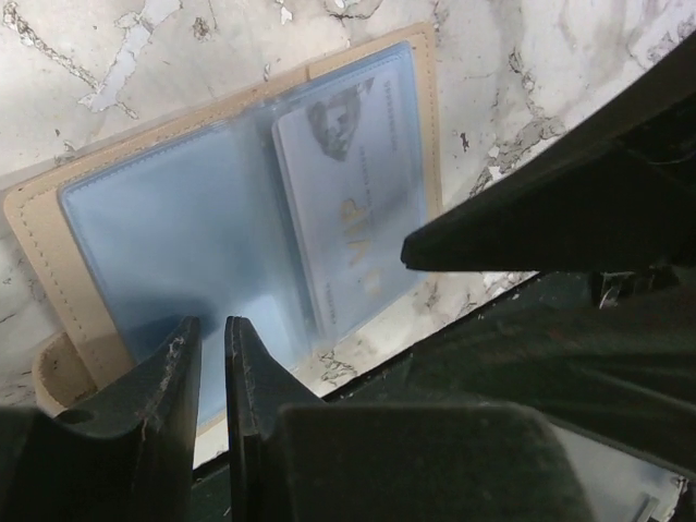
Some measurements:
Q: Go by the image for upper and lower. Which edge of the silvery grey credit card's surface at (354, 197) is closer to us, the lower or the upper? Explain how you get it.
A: Normal (right, down, forward): x=0.71, y=0.25, z=-0.65
Result: upper
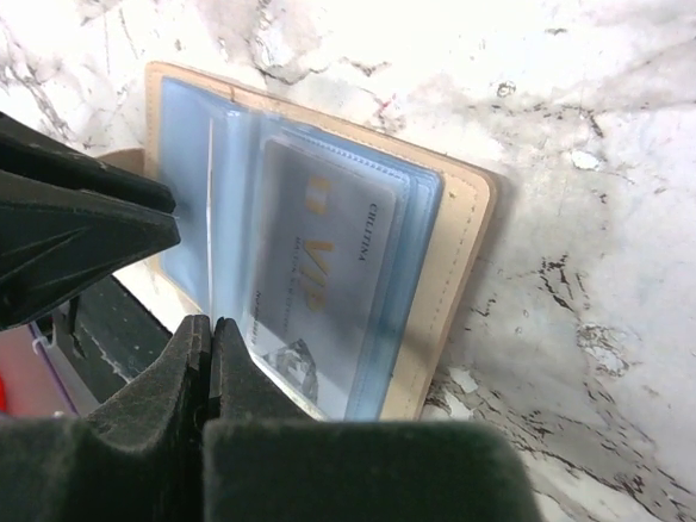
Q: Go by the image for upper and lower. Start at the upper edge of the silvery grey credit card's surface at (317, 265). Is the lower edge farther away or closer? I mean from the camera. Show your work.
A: Normal (right, down, forward): x=-0.64, y=0.22, z=-0.73
Result: farther away
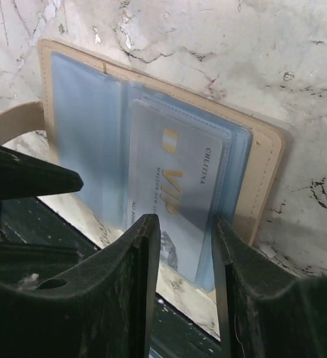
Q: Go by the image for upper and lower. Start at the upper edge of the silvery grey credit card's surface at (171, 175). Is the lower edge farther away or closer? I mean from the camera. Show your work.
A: Normal (right, down, forward): x=-0.67, y=0.32, z=-0.67
Result: farther away
